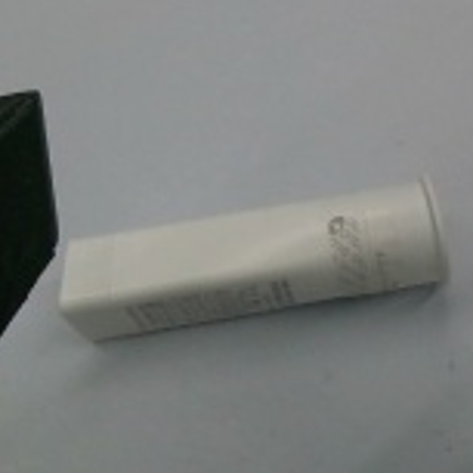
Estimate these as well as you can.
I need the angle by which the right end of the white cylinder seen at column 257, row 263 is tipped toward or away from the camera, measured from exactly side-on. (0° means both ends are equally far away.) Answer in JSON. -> {"direction": "toward", "degrees": 12}
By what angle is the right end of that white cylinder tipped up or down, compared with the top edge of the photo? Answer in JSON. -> {"direction": "up", "degrees": 10}
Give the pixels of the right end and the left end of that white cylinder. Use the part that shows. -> column 441, row 230 and column 59, row 298
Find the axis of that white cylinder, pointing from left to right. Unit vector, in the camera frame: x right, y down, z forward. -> [0.96, -0.16, -0.22]
